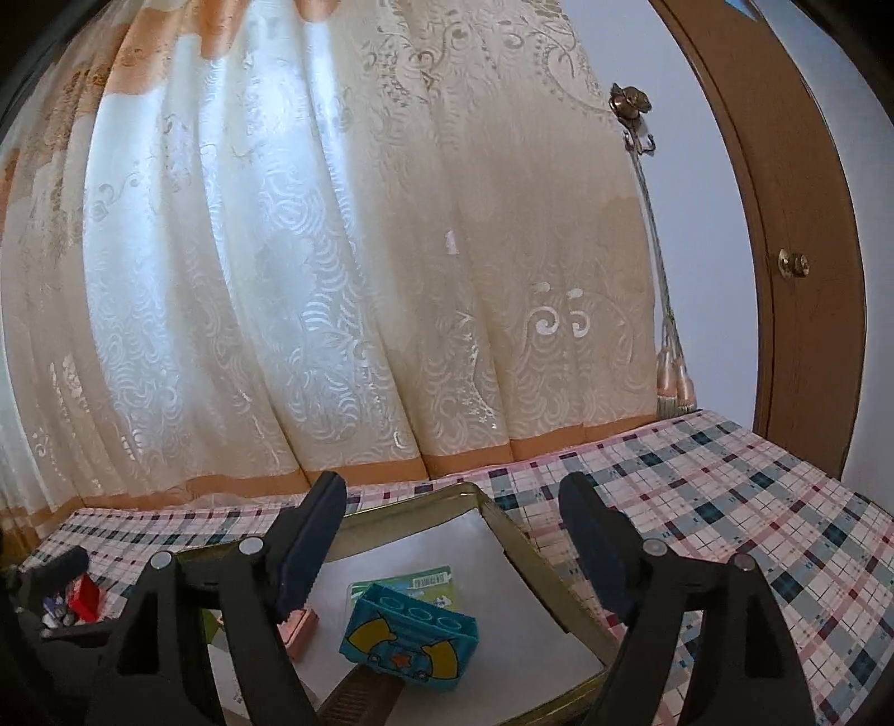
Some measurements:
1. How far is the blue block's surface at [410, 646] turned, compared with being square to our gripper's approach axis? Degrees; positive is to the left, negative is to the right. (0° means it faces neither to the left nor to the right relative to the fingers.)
2
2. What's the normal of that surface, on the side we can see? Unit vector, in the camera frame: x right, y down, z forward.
[-0.03, -0.36, -0.93]
